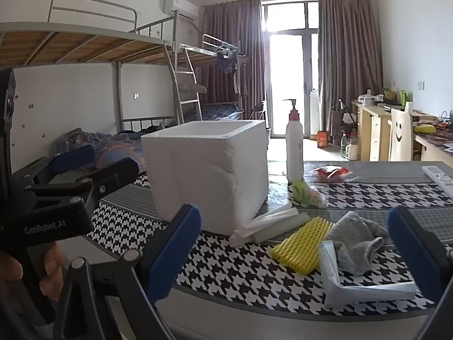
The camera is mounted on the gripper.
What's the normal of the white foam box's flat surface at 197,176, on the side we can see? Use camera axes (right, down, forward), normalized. [-0.47, 0.31, -0.83]
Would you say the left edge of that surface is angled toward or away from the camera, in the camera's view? Away.
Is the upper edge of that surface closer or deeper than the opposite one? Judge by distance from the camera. Closer.
